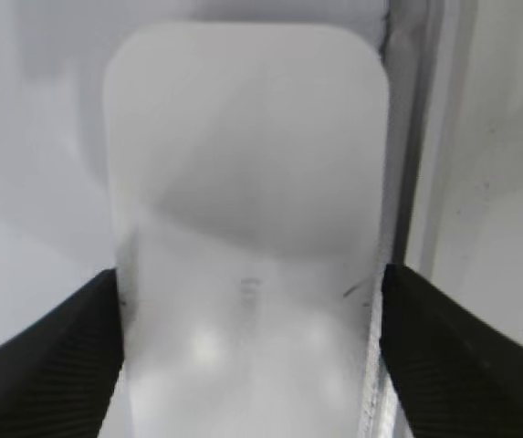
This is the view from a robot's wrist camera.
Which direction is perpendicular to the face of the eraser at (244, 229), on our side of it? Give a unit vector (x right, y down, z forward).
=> x=0.01, y=0.31, z=-0.95
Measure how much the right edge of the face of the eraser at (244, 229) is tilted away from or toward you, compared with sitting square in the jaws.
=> toward by 2°
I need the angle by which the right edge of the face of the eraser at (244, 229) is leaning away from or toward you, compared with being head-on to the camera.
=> toward by 2°
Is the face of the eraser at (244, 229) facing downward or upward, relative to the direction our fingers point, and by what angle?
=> up by 8°
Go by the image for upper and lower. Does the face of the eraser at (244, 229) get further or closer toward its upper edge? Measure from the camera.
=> closer
